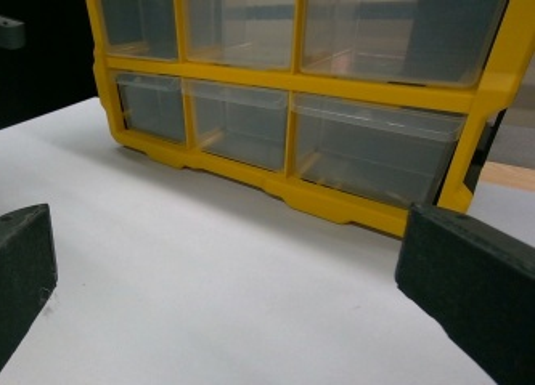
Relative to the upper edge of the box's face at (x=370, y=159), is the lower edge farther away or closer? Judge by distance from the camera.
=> farther away
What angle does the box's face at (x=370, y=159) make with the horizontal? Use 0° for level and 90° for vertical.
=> 89 deg
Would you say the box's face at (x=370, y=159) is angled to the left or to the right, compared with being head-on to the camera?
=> left
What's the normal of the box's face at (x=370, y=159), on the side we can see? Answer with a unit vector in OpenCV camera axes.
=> [-0.52, 0.46, -0.72]
